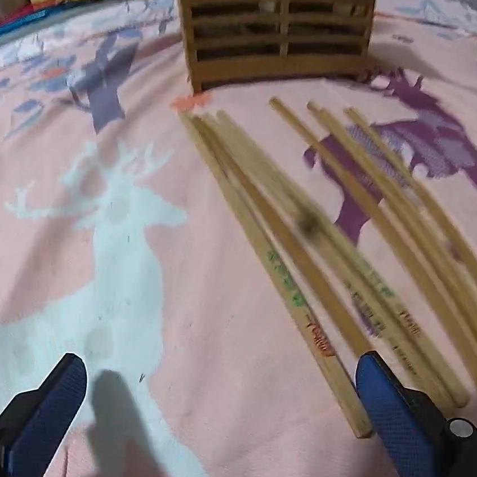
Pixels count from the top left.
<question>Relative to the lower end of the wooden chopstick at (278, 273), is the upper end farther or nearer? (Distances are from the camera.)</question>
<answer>farther</answer>
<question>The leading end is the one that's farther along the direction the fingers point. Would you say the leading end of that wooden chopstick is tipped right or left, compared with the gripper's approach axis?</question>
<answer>left</answer>
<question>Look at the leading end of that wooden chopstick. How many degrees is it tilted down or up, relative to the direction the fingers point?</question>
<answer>40° up</answer>
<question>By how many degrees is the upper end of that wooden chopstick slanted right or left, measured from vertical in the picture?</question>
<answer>29° left</answer>
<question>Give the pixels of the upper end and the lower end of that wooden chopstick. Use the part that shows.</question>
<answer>(183, 113) and (366, 437)</answer>
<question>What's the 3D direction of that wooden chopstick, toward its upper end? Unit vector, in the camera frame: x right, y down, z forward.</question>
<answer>[-0.39, -0.73, 0.55]</answer>
